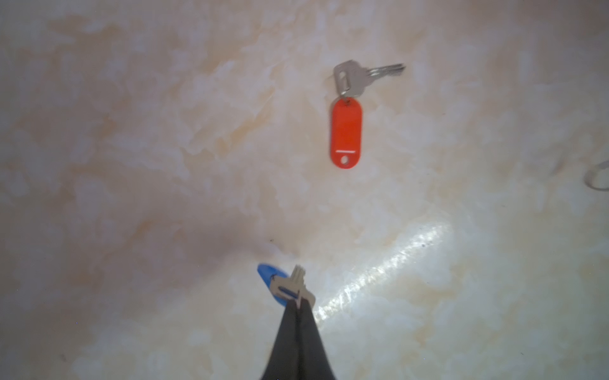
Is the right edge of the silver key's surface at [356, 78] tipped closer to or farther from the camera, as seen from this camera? farther
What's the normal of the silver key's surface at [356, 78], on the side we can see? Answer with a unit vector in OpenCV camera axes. x=0.08, y=-0.01, z=-1.00
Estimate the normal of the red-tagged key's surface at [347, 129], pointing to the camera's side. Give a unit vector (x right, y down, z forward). x=0.07, y=0.04, z=-1.00
